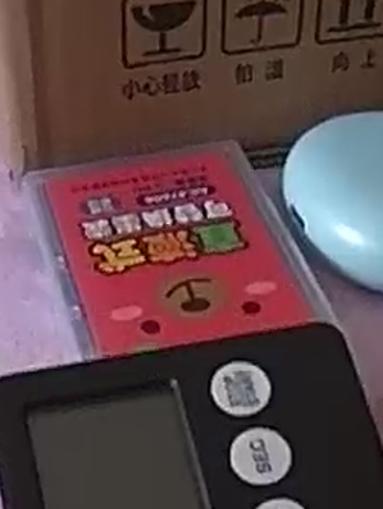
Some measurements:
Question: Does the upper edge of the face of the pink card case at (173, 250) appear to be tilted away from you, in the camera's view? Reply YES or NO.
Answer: YES

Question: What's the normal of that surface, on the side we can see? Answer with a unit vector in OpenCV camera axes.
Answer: (0.00, -0.78, -0.62)

